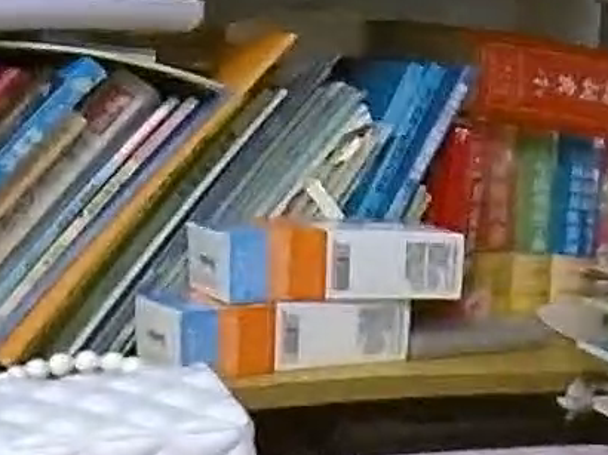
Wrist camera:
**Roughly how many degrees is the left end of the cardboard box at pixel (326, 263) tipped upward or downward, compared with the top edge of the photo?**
0 degrees

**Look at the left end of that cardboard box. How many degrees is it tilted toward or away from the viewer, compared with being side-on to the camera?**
29 degrees toward the viewer

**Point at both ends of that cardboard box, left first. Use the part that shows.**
(187, 267) and (465, 265)

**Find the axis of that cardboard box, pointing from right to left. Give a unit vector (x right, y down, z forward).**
(-0.89, 0.02, -0.46)

